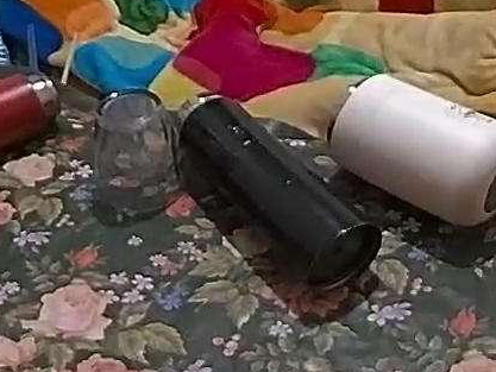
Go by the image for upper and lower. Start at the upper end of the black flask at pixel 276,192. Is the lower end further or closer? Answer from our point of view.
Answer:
closer
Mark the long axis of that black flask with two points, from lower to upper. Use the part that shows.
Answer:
360,275 and 193,105
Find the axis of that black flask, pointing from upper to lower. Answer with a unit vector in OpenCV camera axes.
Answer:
[0.51, 0.58, -0.64]
